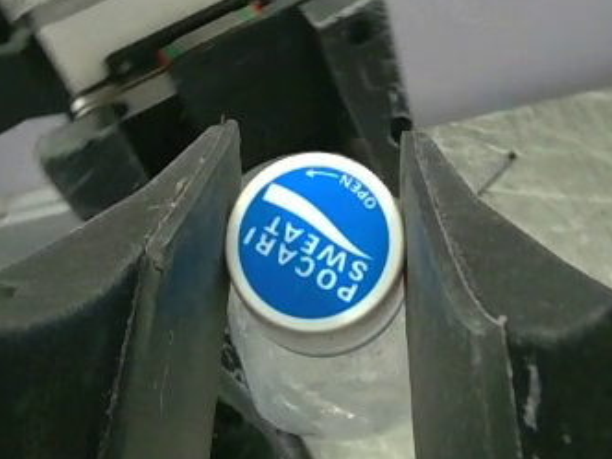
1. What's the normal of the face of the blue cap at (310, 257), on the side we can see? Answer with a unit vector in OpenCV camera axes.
[-0.16, -0.16, -0.97]
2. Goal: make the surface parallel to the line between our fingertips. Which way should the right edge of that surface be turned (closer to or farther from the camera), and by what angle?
Turn it farther from the camera by 6 degrees
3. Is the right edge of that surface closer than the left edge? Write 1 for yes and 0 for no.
1
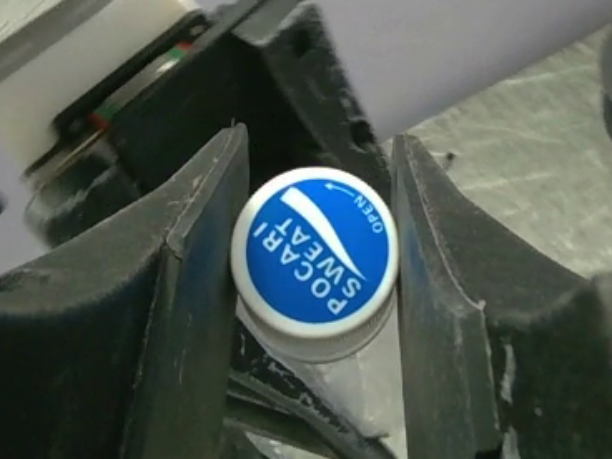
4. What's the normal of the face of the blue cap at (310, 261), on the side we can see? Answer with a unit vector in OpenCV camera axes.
[0.00, -0.15, -0.99]
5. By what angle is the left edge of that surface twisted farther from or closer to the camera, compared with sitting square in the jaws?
Closer to the camera by 3 degrees
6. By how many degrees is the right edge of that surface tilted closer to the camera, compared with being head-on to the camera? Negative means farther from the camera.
0
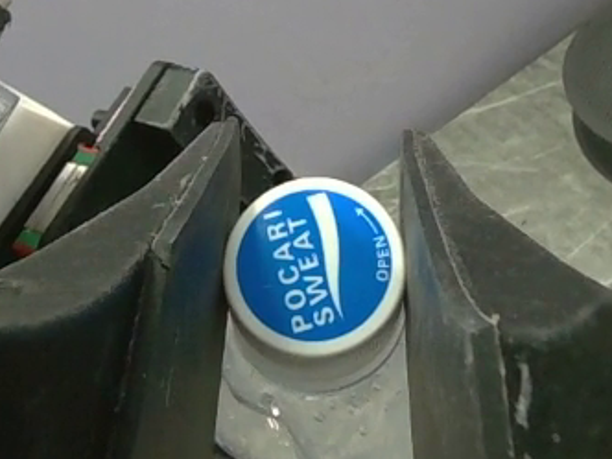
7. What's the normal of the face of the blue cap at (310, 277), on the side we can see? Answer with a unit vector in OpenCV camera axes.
[-0.08, -0.29, -0.95]
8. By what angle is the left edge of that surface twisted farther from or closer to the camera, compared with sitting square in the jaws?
Farther from the camera by 1 degree
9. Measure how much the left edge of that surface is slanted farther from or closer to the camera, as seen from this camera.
Farther from the camera by 4 degrees
